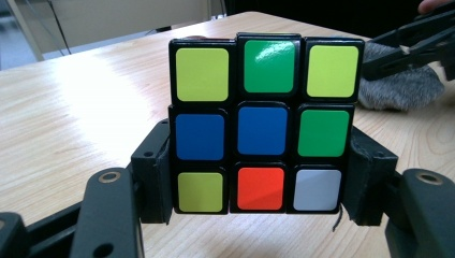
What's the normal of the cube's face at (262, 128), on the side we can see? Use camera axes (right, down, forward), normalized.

x=-0.02, y=0.24, z=-0.97

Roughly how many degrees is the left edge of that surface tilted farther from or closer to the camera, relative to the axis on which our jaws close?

1° farther from the camera

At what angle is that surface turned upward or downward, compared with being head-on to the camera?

14° downward

